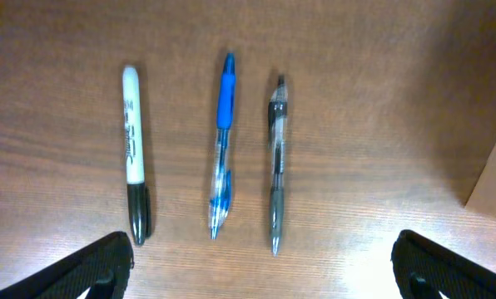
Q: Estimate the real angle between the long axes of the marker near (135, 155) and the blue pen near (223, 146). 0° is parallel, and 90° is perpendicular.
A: 7 degrees.
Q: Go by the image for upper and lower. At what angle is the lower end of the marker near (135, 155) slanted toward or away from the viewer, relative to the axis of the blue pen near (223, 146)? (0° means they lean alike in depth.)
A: Toward by 7 degrees.
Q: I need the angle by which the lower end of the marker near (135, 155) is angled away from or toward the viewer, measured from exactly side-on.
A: Away by 6 degrees.
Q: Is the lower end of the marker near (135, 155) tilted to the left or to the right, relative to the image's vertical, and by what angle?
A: Right by 4 degrees.
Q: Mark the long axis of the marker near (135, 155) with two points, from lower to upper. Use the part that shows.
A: (141, 245) and (129, 65)
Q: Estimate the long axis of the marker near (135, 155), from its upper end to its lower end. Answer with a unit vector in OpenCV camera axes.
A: [0.02, 0.99, 0.10]
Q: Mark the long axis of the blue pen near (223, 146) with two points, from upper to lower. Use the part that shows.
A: (229, 53) and (217, 238)
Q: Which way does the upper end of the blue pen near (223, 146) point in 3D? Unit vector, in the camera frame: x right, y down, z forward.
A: [0.08, -0.98, -0.18]
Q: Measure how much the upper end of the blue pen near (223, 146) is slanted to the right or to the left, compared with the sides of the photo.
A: Right by 4 degrees.
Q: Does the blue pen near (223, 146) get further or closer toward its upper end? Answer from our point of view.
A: Closer.
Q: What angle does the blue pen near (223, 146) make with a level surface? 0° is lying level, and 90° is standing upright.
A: 5 degrees.
